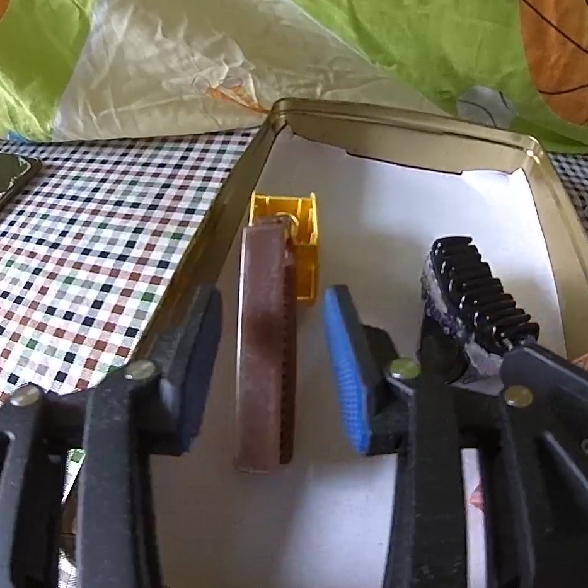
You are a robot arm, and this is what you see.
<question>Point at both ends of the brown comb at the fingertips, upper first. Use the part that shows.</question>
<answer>x=270, y=215 and x=265, y=472</answer>
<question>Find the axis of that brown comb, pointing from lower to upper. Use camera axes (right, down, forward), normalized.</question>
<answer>(0.00, -0.99, 0.15)</answer>
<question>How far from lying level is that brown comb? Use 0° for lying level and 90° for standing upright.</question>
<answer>26°</answer>
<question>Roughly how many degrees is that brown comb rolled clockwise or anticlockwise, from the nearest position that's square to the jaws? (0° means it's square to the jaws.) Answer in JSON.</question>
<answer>{"direction": "clockwise", "degrees": 1}</answer>
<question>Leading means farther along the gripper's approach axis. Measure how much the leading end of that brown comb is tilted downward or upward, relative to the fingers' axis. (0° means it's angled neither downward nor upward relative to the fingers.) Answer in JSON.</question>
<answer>{"direction": "up", "degrees": 52}</answer>
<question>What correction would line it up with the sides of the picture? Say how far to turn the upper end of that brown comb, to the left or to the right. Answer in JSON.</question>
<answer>{"turn": "left", "degrees": 1}</answer>
